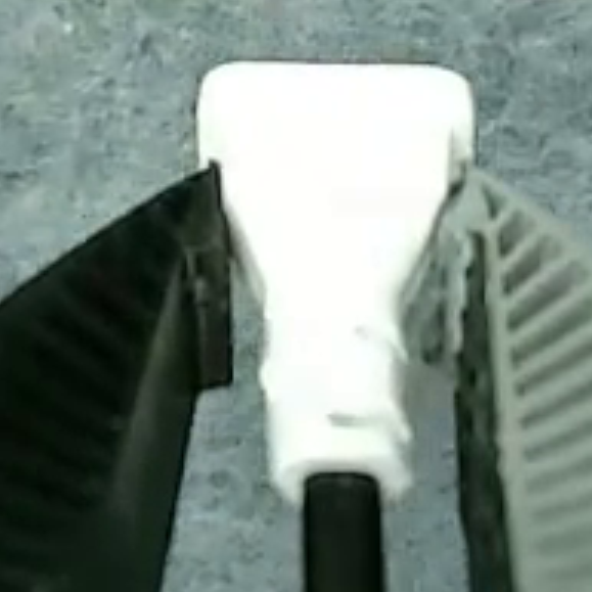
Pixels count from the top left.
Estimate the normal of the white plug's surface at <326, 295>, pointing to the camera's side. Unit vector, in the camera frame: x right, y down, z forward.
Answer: [-0.10, -0.55, -0.83]
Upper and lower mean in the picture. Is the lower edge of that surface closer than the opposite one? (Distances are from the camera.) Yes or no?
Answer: Yes
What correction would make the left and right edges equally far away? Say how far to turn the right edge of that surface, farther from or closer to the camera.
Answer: Turn it farther from the camera by 6 degrees
